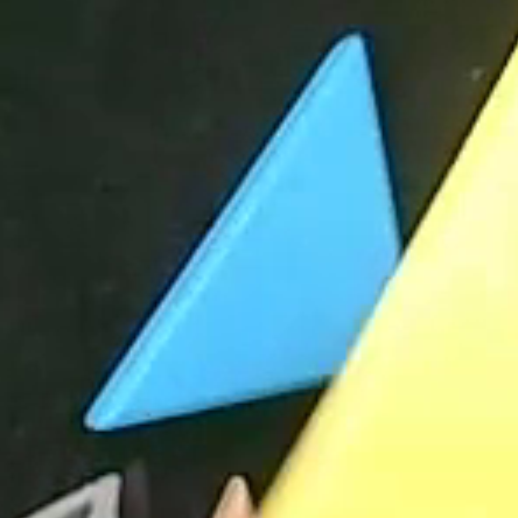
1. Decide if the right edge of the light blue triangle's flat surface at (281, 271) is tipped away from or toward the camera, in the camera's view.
away
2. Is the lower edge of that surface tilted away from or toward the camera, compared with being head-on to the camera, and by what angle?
toward by 5°
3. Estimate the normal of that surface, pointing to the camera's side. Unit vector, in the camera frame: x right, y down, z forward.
(0.19, -0.10, -0.98)
